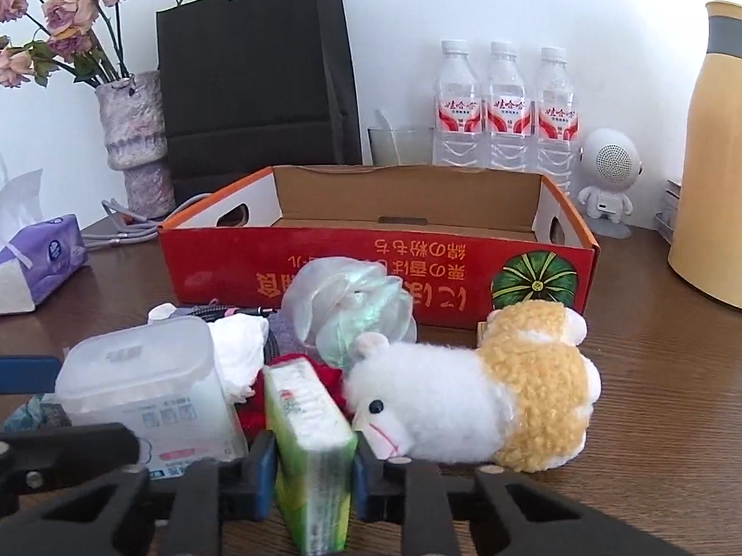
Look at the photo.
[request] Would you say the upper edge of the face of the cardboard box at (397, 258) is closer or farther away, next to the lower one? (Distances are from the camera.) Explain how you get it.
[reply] Normal (right, down, forward): (-0.21, 0.47, -0.86)
Result: Closer.
